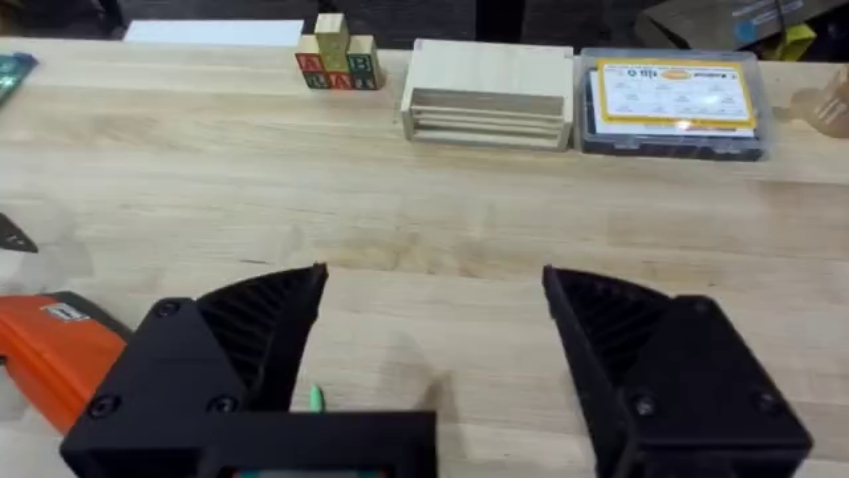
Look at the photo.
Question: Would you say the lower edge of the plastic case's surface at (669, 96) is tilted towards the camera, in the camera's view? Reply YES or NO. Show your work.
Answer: Normal (right, down, forward): (-0.07, -0.44, -0.90)
Result: YES

